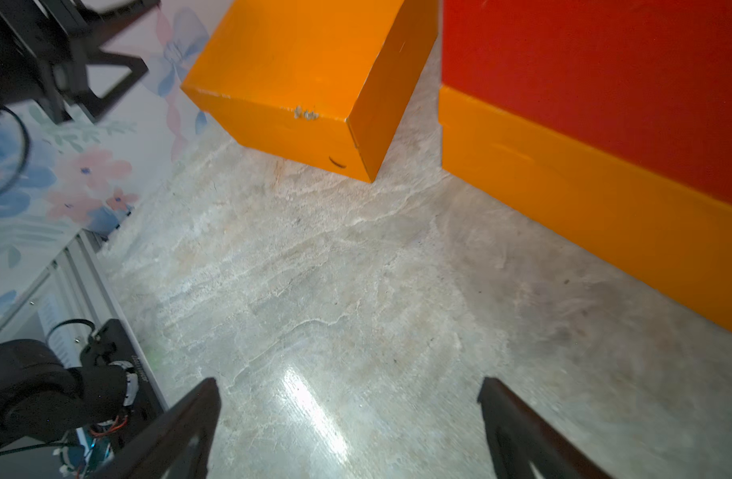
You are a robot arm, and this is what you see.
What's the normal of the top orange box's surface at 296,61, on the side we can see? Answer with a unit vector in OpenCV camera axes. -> [-0.23, -0.35, -0.91]
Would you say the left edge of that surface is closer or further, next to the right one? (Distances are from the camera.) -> Further.
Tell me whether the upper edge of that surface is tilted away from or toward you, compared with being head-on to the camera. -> Away.
